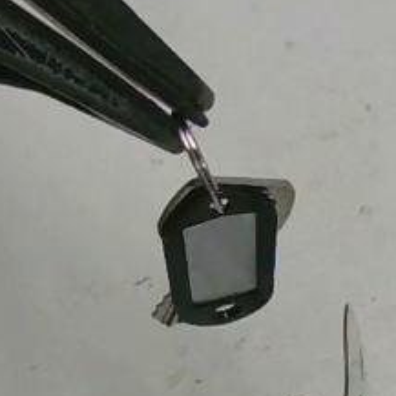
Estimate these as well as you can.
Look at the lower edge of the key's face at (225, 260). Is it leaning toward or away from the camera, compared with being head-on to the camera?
away
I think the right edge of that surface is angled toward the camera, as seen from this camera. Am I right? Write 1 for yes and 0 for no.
0
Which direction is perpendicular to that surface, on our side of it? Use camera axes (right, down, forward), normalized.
[0.18, 0.61, -0.77]
